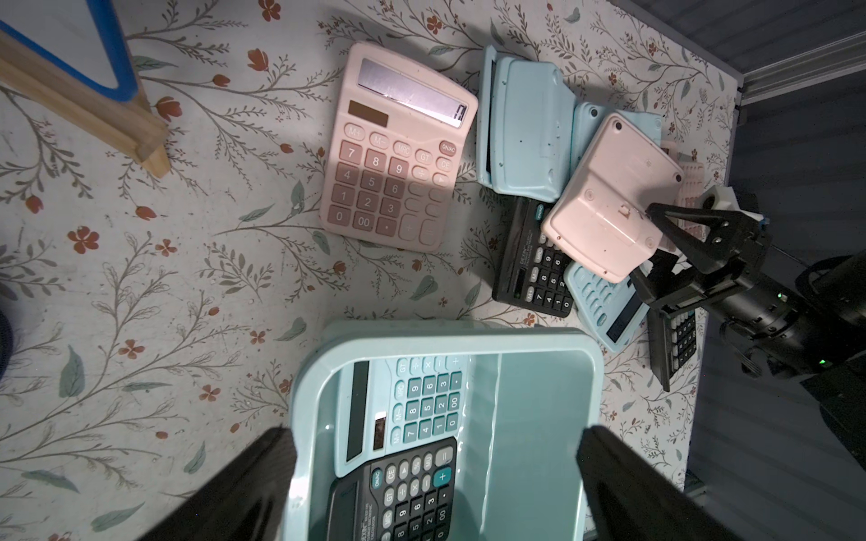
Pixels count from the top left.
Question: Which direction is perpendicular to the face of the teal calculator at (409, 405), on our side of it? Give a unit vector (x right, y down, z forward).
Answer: (0.57, 0.08, -0.82)

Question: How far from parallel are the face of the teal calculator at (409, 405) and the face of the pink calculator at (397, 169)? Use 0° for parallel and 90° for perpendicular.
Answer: 15 deg

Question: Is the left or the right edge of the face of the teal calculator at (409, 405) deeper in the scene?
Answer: right

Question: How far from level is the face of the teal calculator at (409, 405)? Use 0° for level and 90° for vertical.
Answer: 11 deg

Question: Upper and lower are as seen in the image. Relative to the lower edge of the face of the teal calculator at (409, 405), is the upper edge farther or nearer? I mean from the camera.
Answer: nearer

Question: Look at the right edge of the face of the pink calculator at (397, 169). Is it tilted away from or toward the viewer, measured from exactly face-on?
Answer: away

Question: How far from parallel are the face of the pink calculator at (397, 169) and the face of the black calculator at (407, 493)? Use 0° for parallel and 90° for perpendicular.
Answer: 12 deg

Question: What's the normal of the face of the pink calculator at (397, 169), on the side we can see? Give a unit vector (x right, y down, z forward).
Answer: (0.38, 0.24, -0.89)

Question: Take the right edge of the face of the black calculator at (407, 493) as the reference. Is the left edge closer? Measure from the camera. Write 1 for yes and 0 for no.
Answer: 1

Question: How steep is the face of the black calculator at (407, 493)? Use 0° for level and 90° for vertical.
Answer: 9 deg

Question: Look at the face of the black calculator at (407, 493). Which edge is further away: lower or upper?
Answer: lower

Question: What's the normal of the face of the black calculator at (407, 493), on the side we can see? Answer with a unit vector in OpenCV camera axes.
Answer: (0.54, 0.11, -0.83)

